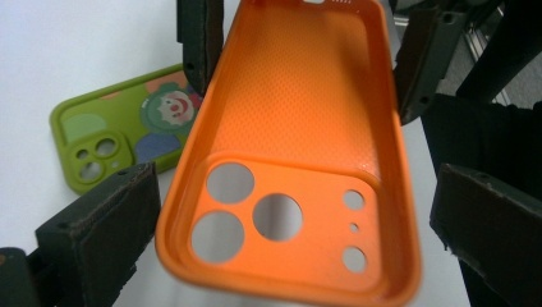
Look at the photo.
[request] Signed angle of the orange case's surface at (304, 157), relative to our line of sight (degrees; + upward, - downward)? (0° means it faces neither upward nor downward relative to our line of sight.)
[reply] 31
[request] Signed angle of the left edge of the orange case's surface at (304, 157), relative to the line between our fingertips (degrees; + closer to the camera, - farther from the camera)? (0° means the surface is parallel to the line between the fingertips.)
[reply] 3
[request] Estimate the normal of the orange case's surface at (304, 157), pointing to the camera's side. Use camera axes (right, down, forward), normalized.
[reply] (0.05, -0.53, -0.85)
